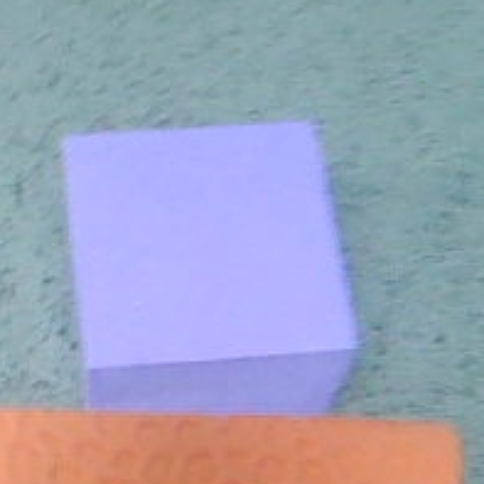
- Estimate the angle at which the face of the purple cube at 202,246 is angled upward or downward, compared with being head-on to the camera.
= up by 31 degrees
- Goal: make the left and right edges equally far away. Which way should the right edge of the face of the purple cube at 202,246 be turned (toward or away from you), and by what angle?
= turn it toward me by 4 degrees
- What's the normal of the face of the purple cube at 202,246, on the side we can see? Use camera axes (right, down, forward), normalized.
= x=0.09, y=-0.52, z=-0.85
